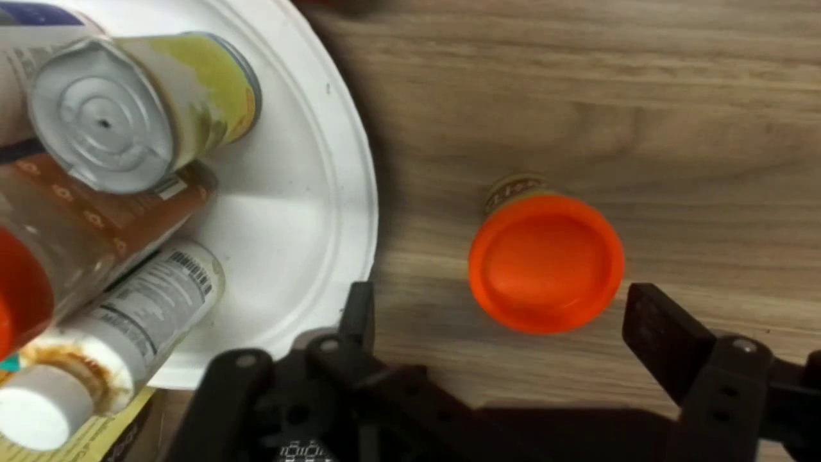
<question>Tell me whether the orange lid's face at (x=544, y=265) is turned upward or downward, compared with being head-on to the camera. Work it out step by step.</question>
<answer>Normal (right, down, forward): [-0.03, 0.41, -0.91]
Result: Downward</answer>
